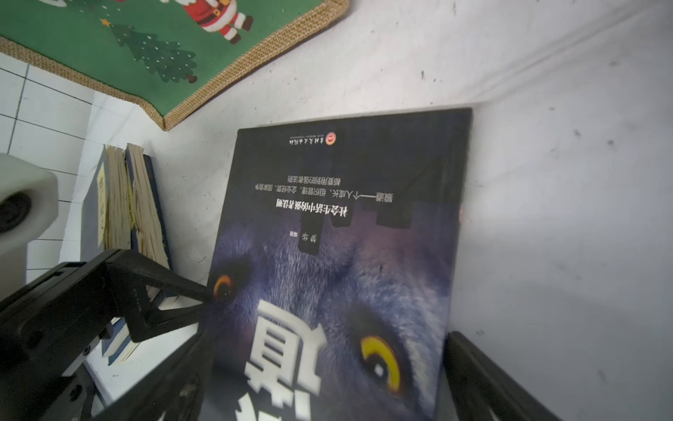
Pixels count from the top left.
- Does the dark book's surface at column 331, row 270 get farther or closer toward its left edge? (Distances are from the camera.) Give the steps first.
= Normal (right, down, forward): x=-0.49, y=-0.19, z=-0.85
Result: farther
